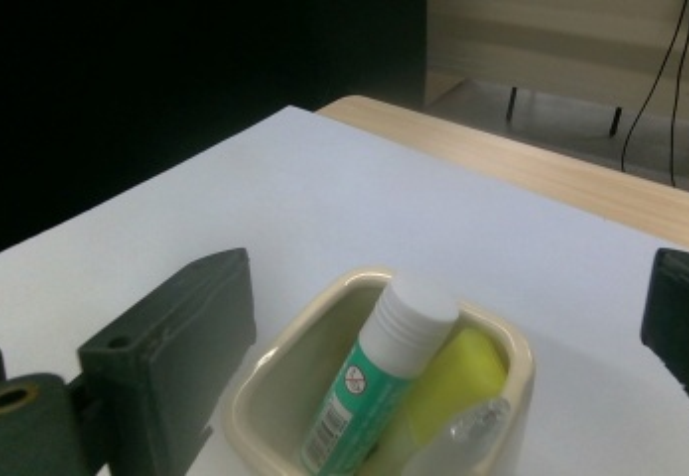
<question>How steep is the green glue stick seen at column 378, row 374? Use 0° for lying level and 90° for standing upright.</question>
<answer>52°</answer>
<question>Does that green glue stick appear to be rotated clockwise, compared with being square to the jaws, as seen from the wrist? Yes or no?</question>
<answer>yes</answer>
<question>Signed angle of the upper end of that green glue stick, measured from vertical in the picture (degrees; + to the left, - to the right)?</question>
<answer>-32</answer>
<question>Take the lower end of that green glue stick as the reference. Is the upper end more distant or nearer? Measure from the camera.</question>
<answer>nearer</answer>
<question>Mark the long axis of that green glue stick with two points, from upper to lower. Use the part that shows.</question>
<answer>column 433, row 286 and column 315, row 475</answer>
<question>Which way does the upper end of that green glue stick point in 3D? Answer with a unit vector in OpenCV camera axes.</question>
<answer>x=0.41, y=-0.82, z=-0.40</answer>
